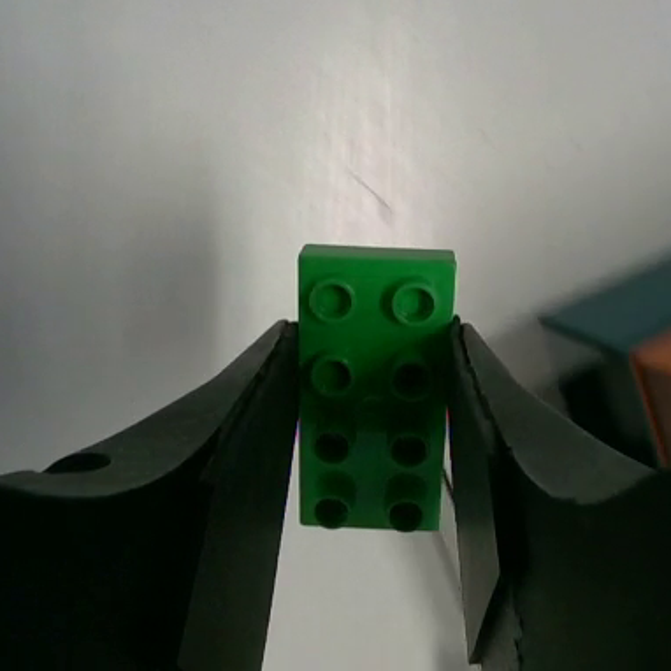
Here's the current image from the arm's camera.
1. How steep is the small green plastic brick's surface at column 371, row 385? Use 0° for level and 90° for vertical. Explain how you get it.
Normal (right, down, forward): x=-0.05, y=0.33, z=-0.94
Up: x=0.15, y=0.19, z=-0.97
Result: 14 degrees
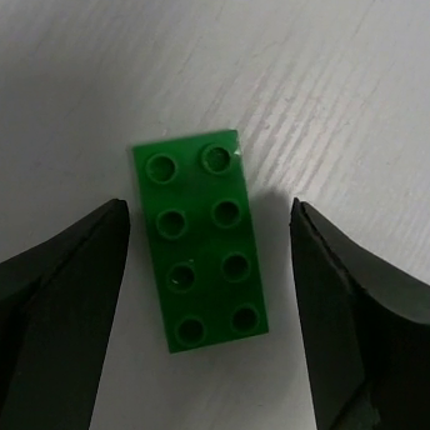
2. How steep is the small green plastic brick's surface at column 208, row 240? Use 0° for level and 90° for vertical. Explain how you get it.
Normal (right, down, forward): x=0.08, y=0.15, z=-0.98
Up: x=0.10, y=0.16, z=-0.98
Result: 1 degree
